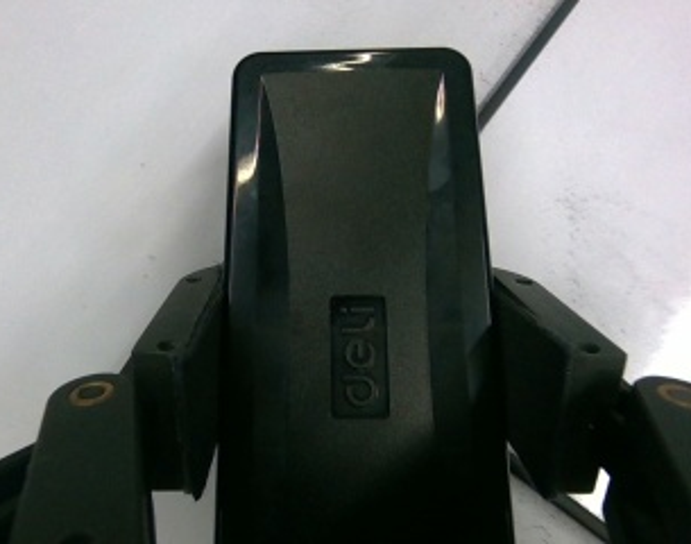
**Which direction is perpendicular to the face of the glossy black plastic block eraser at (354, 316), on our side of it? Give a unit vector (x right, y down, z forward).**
[0.05, -0.27, -0.96]

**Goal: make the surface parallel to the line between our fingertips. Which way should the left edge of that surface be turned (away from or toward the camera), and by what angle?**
turn it toward the camera by 1°

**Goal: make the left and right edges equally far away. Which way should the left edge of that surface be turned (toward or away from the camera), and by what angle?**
turn it away from the camera by 4°

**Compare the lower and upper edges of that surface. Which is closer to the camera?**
lower

